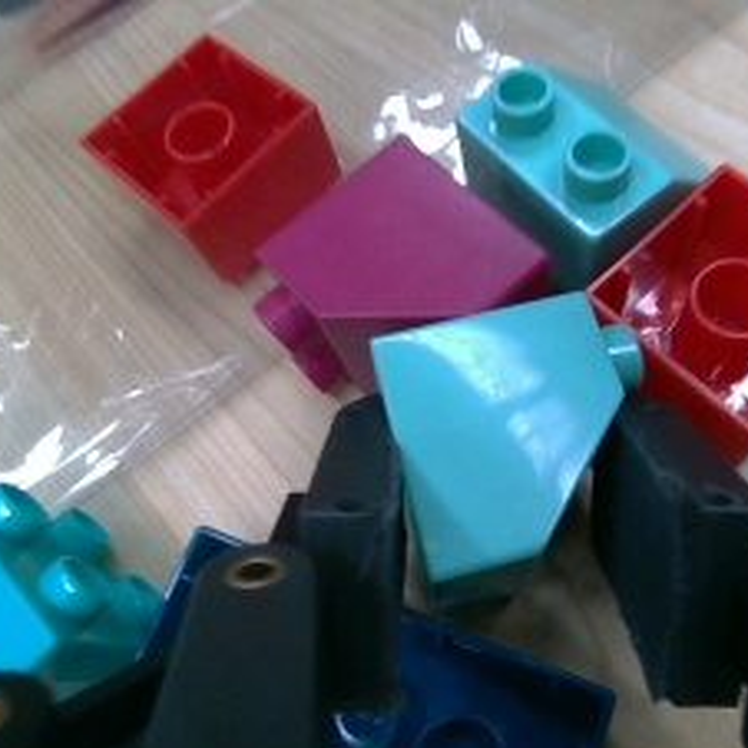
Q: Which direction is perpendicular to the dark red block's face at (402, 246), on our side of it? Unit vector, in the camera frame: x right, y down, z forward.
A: (-0.23, -0.38, -0.90)
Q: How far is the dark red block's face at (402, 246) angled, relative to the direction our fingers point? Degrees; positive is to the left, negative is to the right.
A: 12
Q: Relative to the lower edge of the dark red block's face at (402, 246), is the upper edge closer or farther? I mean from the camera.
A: farther
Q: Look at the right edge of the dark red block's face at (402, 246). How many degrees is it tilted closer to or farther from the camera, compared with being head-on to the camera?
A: closer by 13°
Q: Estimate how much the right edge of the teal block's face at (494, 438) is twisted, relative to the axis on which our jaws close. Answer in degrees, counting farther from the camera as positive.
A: -2
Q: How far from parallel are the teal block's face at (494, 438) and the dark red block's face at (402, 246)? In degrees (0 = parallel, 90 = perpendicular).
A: 8°
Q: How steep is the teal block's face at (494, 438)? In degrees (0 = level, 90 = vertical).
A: 7°
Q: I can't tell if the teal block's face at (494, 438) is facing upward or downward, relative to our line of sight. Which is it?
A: up
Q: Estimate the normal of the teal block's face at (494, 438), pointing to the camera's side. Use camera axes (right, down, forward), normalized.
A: (-0.10, -0.35, -0.93)
